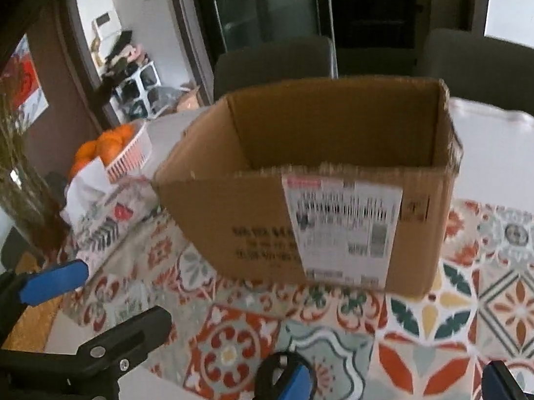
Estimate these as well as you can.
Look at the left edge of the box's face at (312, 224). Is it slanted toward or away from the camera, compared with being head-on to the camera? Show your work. Normal (right, down, forward): (-0.33, 0.72, -0.61)
Result: Away from the camera.
